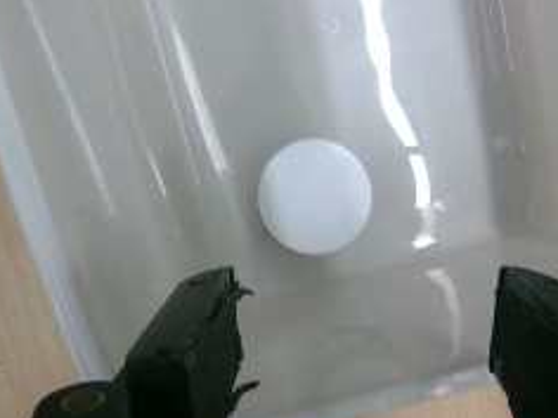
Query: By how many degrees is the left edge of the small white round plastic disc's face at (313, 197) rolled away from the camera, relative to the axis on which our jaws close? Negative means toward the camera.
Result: -1
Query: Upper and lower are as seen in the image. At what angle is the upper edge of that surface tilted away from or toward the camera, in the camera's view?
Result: 0 degrees
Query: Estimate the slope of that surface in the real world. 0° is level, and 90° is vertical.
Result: 3 degrees
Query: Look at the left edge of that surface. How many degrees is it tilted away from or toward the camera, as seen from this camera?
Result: 0 degrees
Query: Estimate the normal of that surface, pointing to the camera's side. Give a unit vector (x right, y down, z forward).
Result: (-0.06, 0.03, -1.00)
